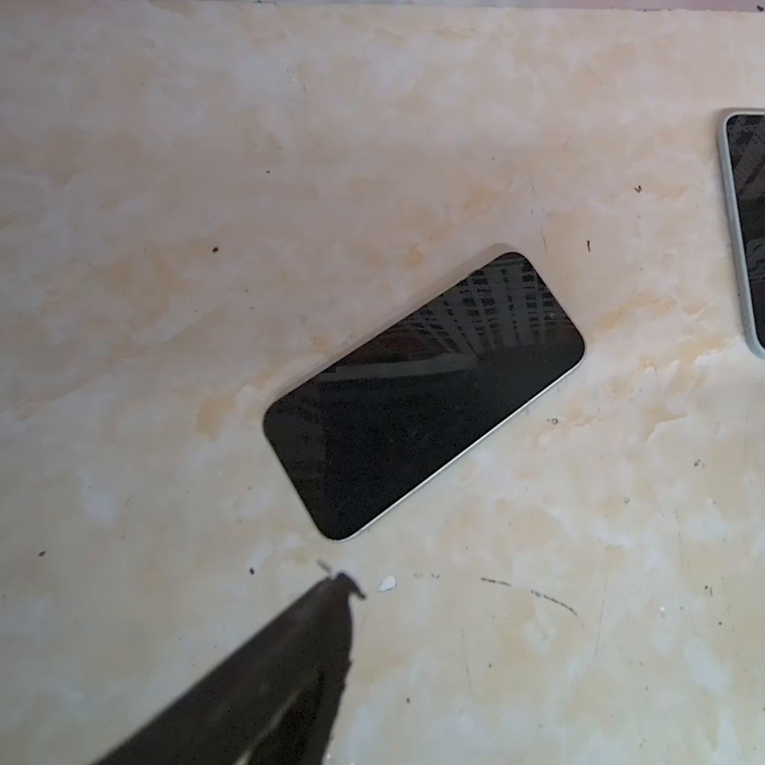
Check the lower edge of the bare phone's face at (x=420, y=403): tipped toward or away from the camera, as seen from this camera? toward
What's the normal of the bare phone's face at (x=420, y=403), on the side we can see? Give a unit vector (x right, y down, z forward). [-0.25, -0.19, -0.95]
